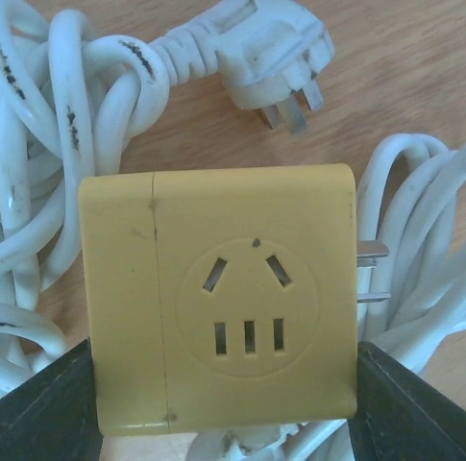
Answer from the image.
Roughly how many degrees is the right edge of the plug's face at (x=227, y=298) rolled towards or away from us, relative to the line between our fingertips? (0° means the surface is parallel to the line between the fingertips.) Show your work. Normal (right, down, forward): x=0.05, y=0.08, z=-1.00
Line between the fingertips: x=1.00, y=0.00, z=0.01
Result: 3 deg away
